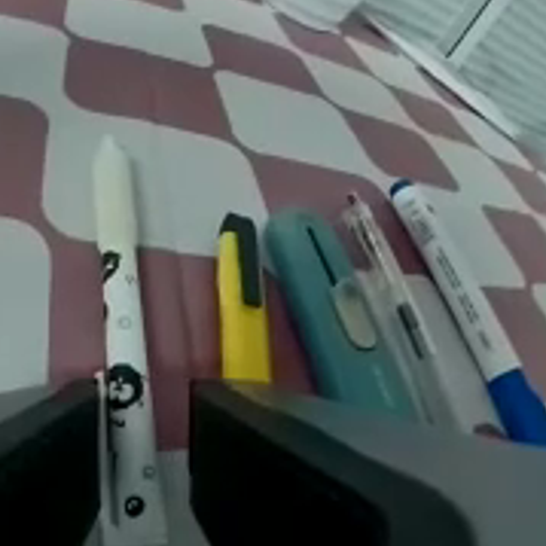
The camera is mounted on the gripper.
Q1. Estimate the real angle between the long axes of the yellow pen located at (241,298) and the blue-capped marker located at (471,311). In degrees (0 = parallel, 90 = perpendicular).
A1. 8 degrees.

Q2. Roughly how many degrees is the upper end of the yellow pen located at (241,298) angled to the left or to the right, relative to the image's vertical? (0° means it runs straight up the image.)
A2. 5 degrees left.

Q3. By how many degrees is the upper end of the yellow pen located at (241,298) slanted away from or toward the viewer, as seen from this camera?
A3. 27 degrees away.

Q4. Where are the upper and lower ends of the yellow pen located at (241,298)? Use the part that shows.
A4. (233,214) and (248,384)

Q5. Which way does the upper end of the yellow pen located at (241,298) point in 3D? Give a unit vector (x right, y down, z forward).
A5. x=-0.12, y=-0.87, z=0.48

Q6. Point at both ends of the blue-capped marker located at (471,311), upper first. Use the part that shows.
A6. (398,181) and (539,457)

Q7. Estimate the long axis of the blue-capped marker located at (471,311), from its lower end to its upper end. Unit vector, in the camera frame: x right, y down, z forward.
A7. x=-0.26, y=-0.84, z=0.47

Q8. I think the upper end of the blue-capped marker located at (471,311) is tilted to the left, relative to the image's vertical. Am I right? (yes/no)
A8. Yes.

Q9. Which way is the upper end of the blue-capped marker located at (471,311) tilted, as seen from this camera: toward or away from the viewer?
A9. Away.

